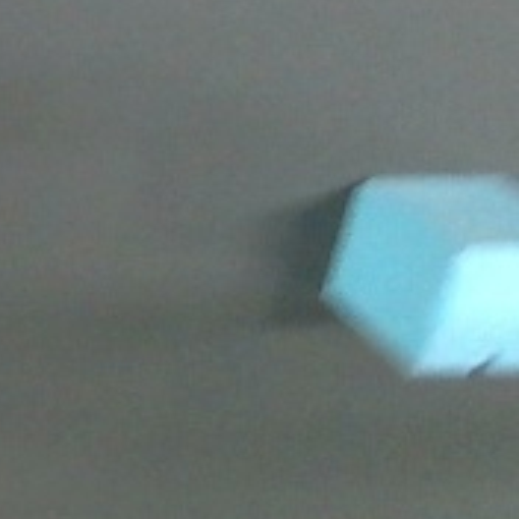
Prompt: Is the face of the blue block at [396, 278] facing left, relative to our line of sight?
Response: yep

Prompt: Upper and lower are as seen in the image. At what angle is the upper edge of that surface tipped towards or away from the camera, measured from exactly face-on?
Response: 2° towards

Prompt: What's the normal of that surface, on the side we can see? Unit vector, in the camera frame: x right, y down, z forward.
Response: [-0.80, 0.02, -0.60]

